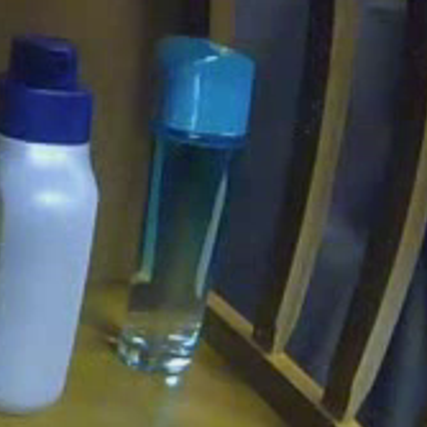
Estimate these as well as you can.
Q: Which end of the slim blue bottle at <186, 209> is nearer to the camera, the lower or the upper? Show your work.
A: Ends: upper <205, 39>; lower <148, 378>
Axis, lower to upper (right, down, forward): (0.20, -0.90, -0.38)
Result: the upper end
